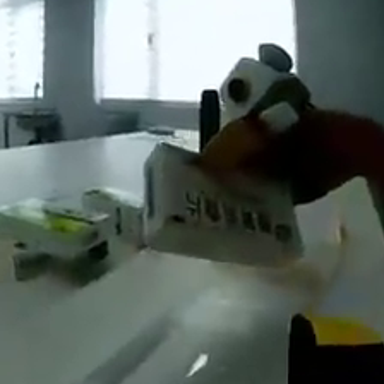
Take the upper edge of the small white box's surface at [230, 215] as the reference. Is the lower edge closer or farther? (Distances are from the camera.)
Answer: closer
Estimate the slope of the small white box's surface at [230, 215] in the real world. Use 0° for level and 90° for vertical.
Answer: 52 degrees
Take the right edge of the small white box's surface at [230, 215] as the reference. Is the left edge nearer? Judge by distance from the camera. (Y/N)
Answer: Y
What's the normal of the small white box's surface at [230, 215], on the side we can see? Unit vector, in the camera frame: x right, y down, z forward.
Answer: (0.55, -0.41, -0.73)
